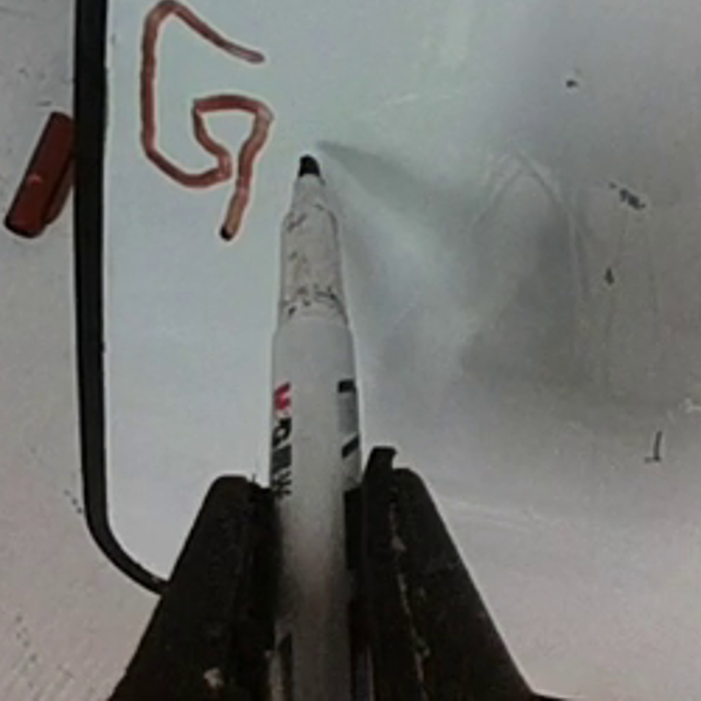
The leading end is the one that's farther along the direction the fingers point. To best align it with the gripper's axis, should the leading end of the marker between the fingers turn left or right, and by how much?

0°

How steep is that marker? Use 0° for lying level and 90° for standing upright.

25°

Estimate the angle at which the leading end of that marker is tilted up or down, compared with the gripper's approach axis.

Down by 1°

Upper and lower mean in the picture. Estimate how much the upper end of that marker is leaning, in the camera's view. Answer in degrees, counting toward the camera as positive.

-45

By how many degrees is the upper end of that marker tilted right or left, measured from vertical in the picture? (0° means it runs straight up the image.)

0°

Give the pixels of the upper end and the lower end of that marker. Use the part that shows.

<312, 158> and <314, 699>

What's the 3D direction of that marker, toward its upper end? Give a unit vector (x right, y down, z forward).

[-0.03, -0.70, 0.72]

